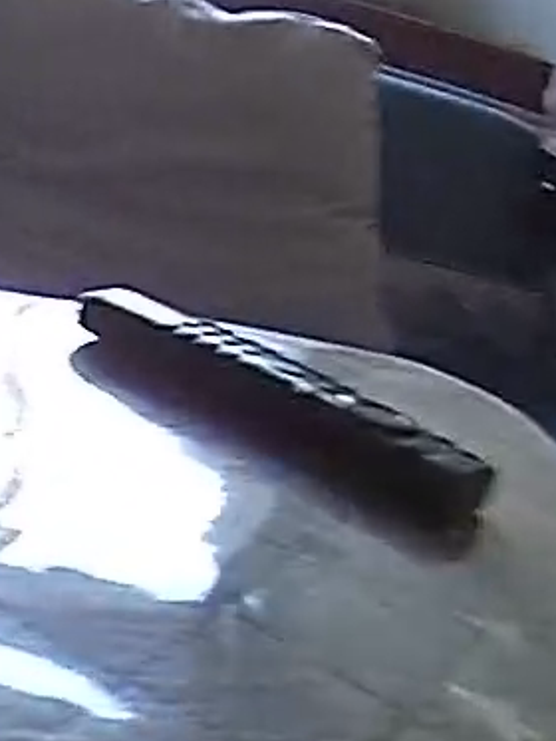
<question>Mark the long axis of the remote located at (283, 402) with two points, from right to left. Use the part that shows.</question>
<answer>(481, 509) and (79, 305)</answer>
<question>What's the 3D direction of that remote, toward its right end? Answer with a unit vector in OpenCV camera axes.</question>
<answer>[0.82, 0.36, -0.45]</answer>
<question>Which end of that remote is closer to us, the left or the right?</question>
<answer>right</answer>
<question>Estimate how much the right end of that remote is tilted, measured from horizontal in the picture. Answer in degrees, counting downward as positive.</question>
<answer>27</answer>
